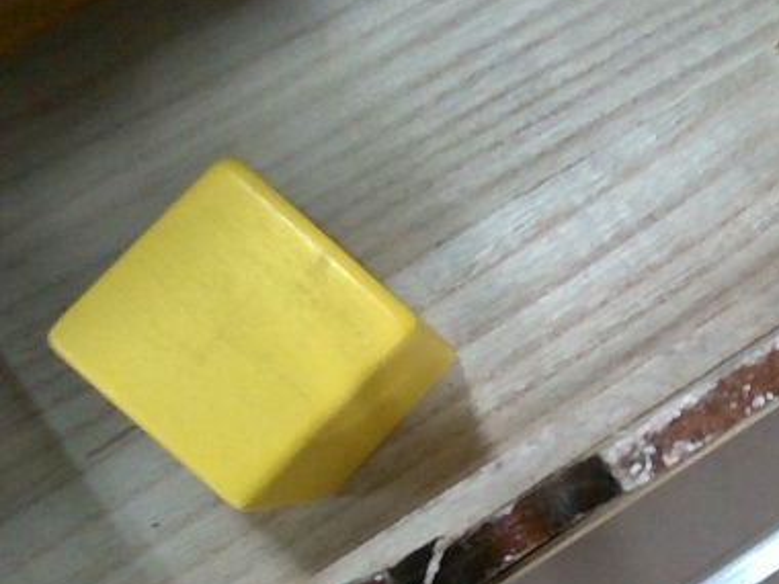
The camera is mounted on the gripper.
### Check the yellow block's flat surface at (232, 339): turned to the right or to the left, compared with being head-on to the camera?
Left.

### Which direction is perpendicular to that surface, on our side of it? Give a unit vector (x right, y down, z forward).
(-0.25, -0.22, -0.95)

